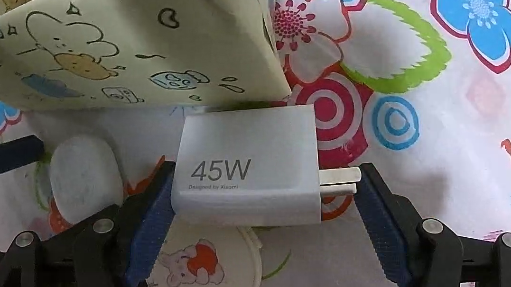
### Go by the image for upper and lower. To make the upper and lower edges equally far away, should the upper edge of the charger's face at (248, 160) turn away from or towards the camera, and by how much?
Turn it towards the camera by 28°.

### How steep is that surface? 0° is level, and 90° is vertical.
22°.

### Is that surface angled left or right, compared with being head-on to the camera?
Left.

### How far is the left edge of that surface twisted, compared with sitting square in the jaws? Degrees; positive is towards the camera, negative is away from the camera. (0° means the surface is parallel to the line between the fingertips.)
-8

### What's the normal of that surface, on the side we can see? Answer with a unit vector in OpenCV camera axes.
[-0.17, -0.52, -0.84]

